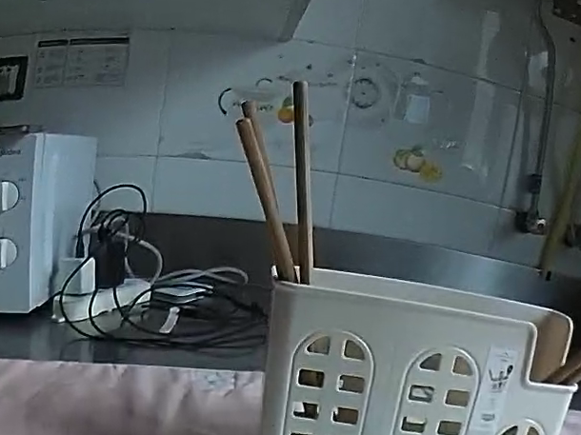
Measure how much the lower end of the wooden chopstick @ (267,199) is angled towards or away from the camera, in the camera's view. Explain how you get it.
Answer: Ends: lower (290,282); upper (244,117)
Axis, upper to lower (right, down, forward): x=0.23, y=0.93, z=0.30
Result: 15° away from the camera
